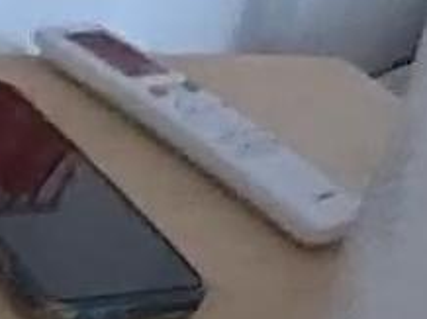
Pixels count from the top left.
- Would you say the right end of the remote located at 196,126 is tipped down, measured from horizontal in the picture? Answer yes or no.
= yes
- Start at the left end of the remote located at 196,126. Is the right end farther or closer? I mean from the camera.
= closer
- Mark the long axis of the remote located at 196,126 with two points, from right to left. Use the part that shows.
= 346,234 and 40,24
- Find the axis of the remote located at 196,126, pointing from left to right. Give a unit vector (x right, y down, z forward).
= [0.74, 0.49, -0.46]
